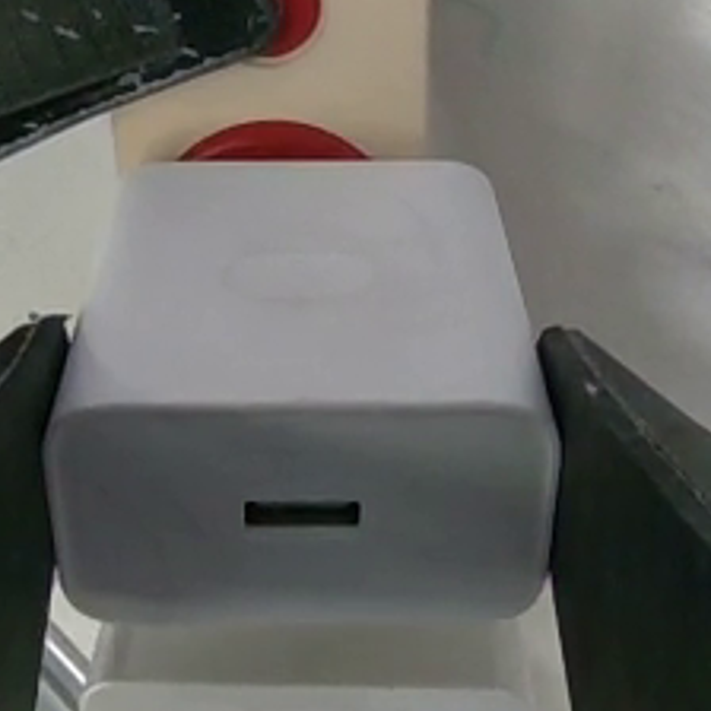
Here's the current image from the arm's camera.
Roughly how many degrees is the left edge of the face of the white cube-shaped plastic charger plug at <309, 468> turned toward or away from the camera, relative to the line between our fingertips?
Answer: 0 degrees
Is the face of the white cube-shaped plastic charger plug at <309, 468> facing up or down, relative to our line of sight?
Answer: Down
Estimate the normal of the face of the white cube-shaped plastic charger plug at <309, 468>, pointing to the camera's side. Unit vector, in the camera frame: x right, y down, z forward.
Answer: x=0.03, y=0.44, z=-0.90
